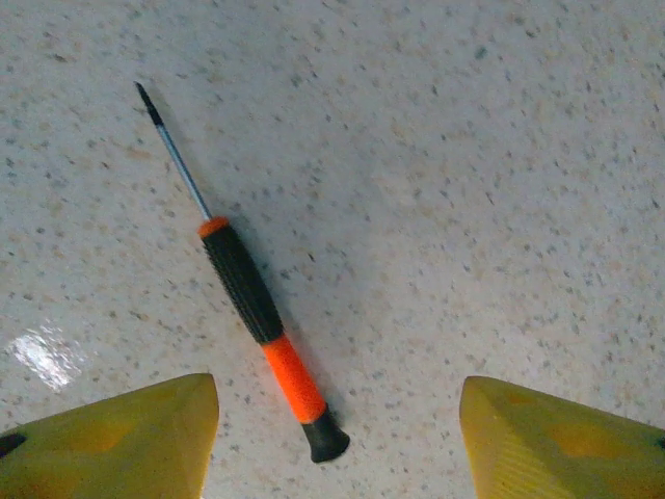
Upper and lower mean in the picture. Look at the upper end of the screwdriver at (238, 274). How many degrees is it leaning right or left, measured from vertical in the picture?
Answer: Left by 28 degrees.
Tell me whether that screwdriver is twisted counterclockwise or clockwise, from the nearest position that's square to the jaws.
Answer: Counterclockwise.
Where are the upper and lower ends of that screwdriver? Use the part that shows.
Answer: (138, 81) and (336, 457)
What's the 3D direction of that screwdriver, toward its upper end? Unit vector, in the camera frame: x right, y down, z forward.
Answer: (-0.46, -0.89, -0.04)
